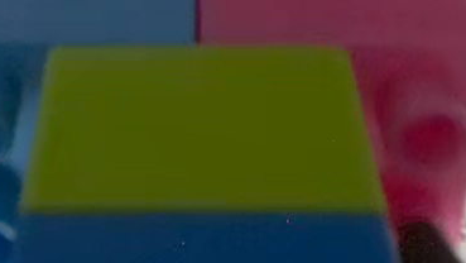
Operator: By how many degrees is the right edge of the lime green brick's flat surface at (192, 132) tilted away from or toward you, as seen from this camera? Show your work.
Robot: Normal (right, down, forward): x=0.07, y=-0.67, z=-0.74
Result: away from me by 3 deg
